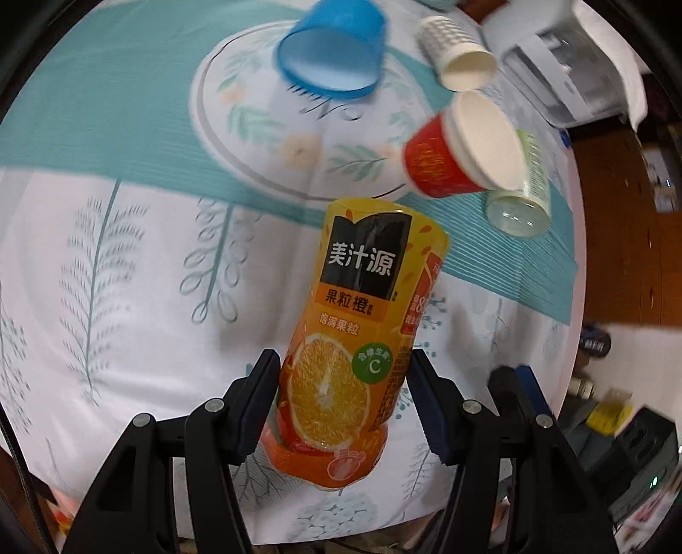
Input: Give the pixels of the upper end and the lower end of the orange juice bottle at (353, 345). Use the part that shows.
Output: (389, 202) and (312, 484)
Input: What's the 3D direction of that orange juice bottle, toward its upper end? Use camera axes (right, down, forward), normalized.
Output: (0.25, -0.96, 0.08)
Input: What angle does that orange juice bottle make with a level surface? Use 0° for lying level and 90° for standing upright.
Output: 3 degrees
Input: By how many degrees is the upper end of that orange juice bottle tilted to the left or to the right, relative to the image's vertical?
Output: right by 15 degrees
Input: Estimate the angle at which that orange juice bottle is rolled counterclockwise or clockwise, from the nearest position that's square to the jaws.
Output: CW by 15 degrees
